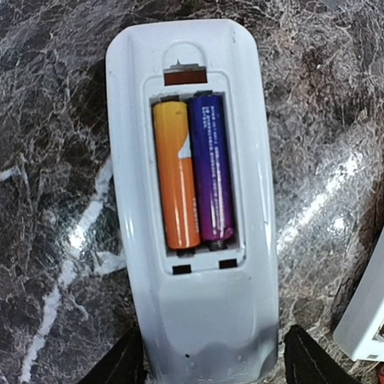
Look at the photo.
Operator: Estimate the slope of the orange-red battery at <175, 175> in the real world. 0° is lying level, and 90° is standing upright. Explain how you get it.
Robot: Ends: upper <168, 101>; lower <183, 249>
Axis, lower to upper (right, down, forward): (-0.11, -0.99, -0.06)
Up: (0.05, 0.07, -1.00)
Result: 1°
